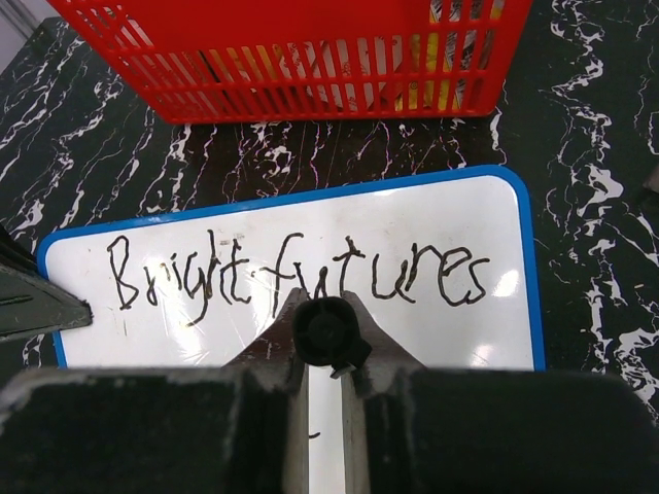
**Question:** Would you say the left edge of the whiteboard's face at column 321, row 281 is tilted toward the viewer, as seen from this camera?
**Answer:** No

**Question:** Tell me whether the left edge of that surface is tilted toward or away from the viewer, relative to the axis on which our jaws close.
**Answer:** Away

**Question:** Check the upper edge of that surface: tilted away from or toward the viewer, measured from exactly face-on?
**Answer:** Toward

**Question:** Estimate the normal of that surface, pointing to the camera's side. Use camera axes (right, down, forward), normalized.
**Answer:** (-0.18, 0.10, -0.98)

